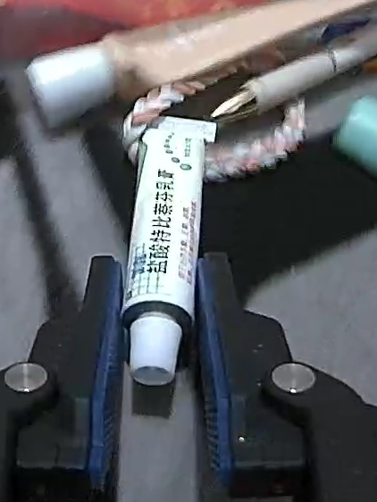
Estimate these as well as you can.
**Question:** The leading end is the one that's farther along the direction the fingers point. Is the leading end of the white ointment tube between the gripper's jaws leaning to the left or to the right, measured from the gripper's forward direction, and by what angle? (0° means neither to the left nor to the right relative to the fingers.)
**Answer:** to the right by 5 deg

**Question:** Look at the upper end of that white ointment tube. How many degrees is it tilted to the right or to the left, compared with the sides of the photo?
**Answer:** to the right by 6 deg

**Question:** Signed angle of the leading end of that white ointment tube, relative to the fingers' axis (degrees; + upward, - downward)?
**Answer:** 24

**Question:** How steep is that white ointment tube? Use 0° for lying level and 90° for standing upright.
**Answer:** 6 deg

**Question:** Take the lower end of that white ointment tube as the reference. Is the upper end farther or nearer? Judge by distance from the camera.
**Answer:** farther

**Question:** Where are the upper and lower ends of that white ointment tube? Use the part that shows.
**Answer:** [179, 118] and [152, 387]

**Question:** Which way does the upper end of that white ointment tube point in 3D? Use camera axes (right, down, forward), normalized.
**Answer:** x=0.05, y=-0.78, z=0.62

